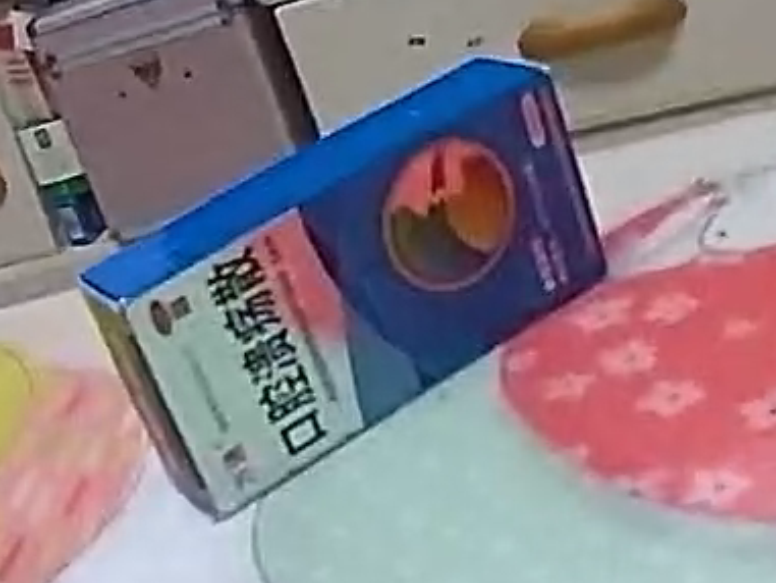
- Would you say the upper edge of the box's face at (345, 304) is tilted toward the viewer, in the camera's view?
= yes
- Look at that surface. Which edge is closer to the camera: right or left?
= the left edge
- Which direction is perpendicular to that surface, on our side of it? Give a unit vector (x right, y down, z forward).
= [0.46, 0.16, -0.87]
